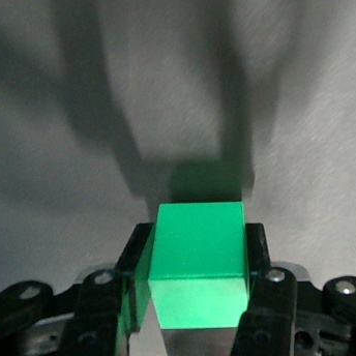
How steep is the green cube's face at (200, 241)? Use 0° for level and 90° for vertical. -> 89 degrees.
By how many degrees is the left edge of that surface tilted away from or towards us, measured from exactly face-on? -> Away from us by 2 degrees.
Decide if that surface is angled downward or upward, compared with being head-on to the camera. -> Upward.
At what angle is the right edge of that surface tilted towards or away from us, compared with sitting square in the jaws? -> Away from us by 2 degrees.
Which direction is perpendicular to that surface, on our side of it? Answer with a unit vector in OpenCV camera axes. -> [-0.07, -0.72, -0.69]
